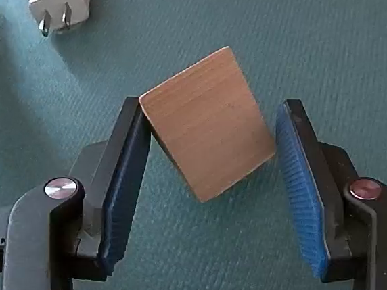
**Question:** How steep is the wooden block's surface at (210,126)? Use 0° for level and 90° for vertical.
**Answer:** 49°

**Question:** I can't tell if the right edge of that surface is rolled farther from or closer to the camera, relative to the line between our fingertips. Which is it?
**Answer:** farther

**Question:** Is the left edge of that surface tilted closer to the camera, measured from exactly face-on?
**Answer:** yes

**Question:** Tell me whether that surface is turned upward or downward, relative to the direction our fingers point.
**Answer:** up

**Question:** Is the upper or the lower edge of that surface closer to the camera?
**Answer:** upper

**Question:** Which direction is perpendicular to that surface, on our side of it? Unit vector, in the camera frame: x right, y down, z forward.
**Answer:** [0.24, 0.21, -0.95]

